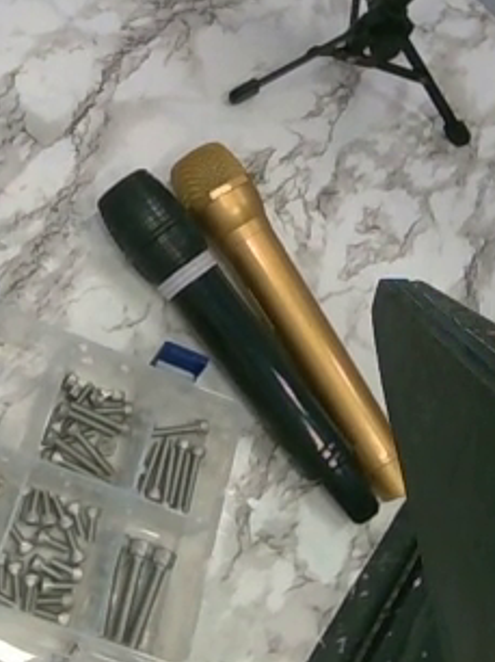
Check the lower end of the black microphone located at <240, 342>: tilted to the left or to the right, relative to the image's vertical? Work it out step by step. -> Ends: lower <371, 516>; upper <119, 181>
Result: right
